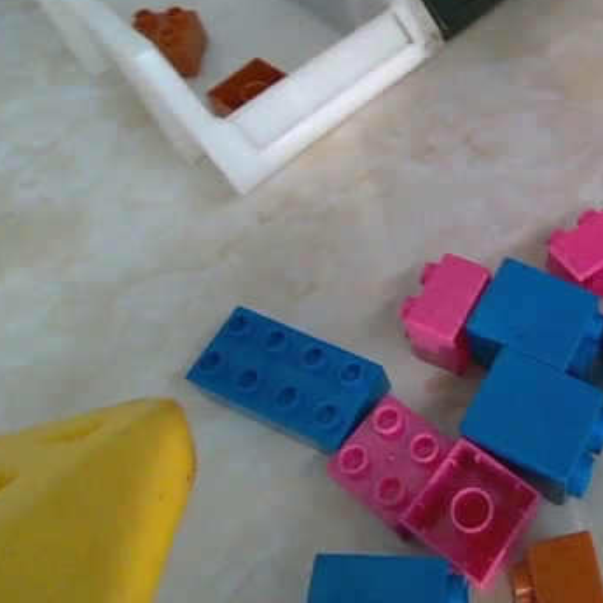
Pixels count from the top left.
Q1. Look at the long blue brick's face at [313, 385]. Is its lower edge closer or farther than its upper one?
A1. Closer

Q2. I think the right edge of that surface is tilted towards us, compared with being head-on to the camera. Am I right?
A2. Yes

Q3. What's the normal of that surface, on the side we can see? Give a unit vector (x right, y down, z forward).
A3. x=-0.28, y=-0.46, z=-0.84

